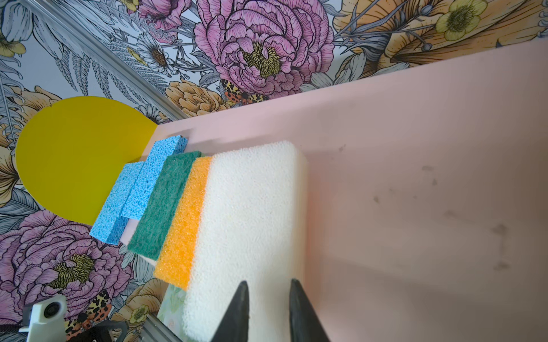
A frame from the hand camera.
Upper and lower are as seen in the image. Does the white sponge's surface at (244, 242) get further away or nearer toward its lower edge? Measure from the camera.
Nearer

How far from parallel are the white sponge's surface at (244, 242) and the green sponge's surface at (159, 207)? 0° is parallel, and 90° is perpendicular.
8°

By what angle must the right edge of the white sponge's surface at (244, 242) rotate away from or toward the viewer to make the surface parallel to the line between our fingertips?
Turn it 24° away from the viewer

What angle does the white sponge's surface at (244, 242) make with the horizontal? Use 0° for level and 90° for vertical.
8°

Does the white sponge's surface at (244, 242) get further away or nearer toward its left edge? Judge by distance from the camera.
Further away

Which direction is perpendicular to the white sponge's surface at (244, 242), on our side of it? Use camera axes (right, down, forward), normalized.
x=-0.38, y=-0.43, z=-0.82

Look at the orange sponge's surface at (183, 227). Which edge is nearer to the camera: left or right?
Right

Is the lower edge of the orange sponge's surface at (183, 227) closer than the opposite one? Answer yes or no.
Yes

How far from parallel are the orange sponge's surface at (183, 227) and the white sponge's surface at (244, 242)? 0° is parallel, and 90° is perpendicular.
7°

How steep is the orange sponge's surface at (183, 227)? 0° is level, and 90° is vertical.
2°

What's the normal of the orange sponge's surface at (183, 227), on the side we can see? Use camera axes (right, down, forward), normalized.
x=-0.49, y=-0.43, z=-0.76

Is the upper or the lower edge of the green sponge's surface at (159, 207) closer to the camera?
Lower

